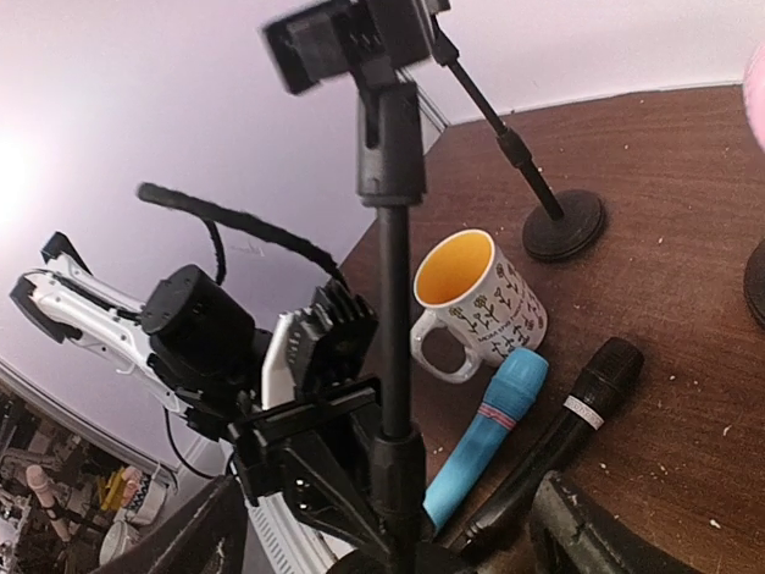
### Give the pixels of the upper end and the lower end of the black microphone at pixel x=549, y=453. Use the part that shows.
x=628, y=342 and x=458, y=555

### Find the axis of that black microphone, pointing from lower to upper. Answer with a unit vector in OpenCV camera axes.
[0.60, -0.80, 0.00]

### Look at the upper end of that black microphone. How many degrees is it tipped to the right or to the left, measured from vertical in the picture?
39 degrees right

